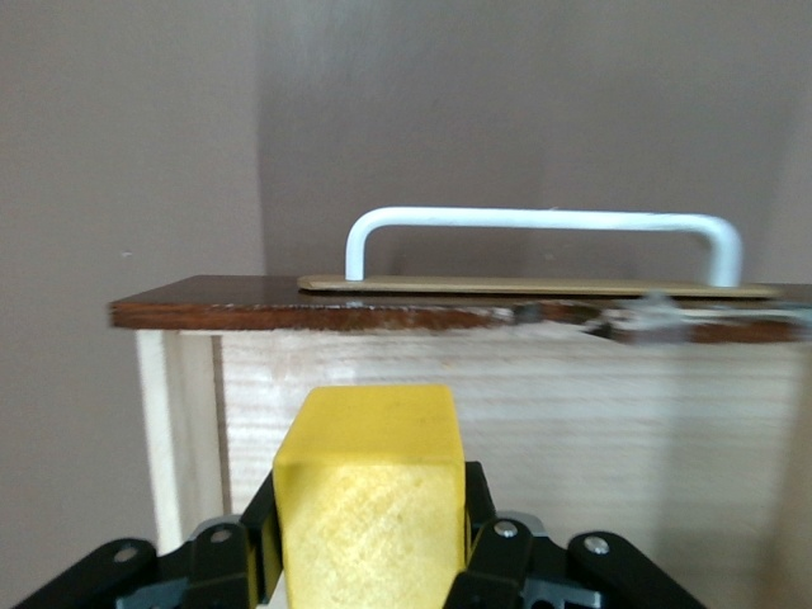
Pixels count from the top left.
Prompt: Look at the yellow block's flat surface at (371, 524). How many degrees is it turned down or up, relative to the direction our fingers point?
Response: 0°

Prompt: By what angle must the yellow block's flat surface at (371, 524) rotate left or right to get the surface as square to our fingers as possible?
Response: 0°

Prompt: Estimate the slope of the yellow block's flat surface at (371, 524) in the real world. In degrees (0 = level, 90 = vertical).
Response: 8°

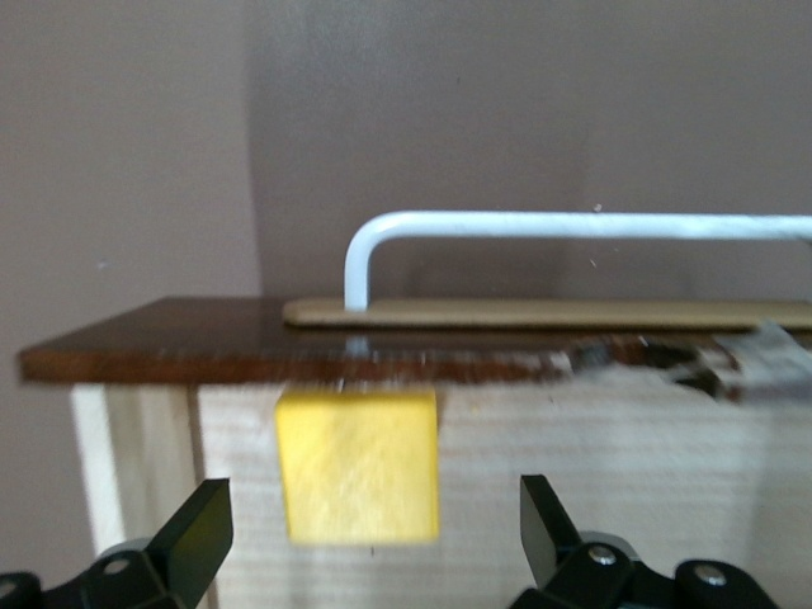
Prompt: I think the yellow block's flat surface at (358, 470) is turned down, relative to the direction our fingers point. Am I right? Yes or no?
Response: Yes

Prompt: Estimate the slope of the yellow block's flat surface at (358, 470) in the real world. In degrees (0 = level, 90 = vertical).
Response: 0°

